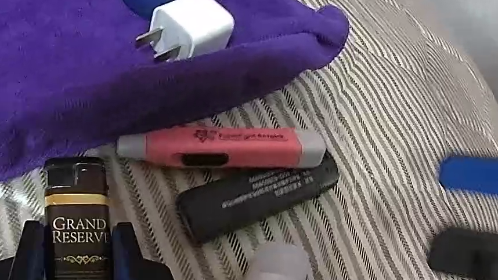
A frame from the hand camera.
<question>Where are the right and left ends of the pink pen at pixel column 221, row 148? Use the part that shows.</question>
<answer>column 325, row 148 and column 116, row 147</answer>
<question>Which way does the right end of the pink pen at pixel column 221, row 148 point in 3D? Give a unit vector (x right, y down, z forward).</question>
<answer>x=0.95, y=0.01, z=0.31</answer>
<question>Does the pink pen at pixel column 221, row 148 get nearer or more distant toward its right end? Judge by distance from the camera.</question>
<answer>More distant.</answer>
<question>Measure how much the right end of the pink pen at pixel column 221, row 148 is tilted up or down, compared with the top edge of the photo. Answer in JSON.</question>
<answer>{"direction": "none", "degrees": 0}</answer>
